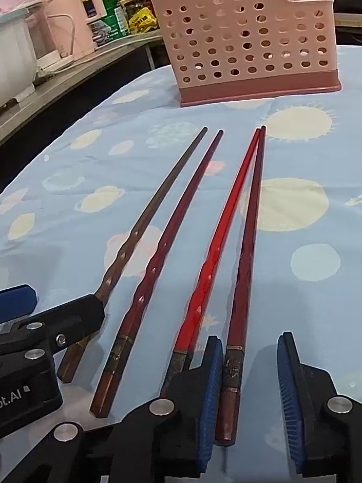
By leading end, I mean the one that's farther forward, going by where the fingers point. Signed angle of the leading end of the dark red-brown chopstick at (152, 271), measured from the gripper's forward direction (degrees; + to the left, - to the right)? -12
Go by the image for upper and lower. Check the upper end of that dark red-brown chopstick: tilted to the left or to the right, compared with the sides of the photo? to the right
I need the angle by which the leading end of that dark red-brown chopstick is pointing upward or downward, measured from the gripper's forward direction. upward by 37 degrees
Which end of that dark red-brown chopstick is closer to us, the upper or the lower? the lower end
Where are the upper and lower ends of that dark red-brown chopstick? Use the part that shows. (222, 130) and (97, 417)
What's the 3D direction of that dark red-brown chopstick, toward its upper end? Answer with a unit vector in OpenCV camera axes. (0.31, -0.72, 0.62)
